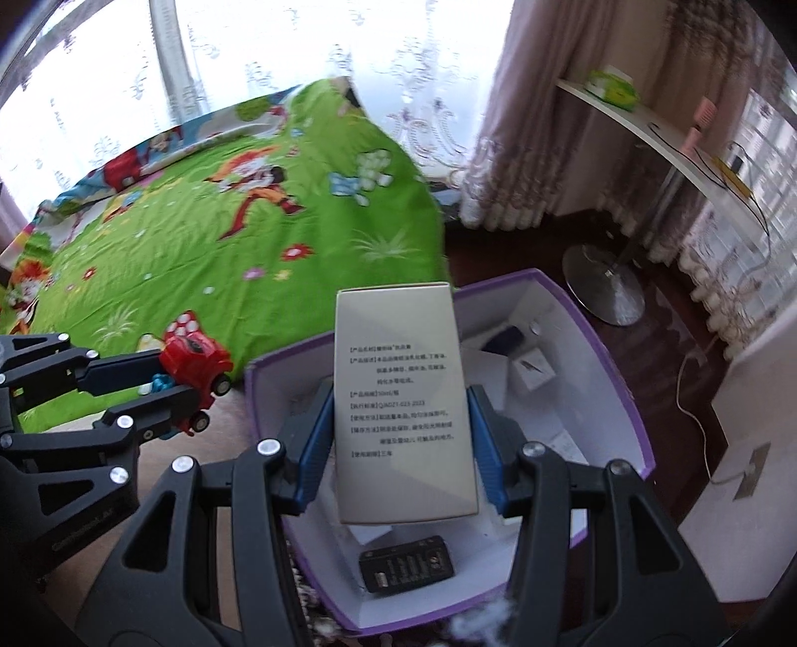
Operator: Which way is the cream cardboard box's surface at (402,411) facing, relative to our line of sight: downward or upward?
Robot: up
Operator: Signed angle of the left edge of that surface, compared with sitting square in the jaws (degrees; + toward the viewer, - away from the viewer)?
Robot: 0
